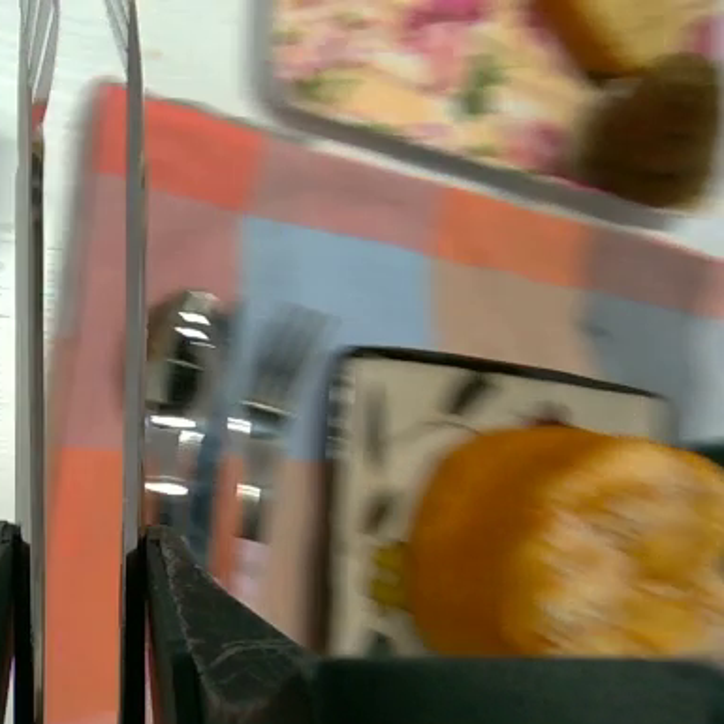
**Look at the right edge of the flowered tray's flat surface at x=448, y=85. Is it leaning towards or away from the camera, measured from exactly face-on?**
Away

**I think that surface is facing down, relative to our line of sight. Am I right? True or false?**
False

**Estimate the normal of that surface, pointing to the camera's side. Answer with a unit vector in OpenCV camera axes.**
[0.63, -0.09, -0.77]

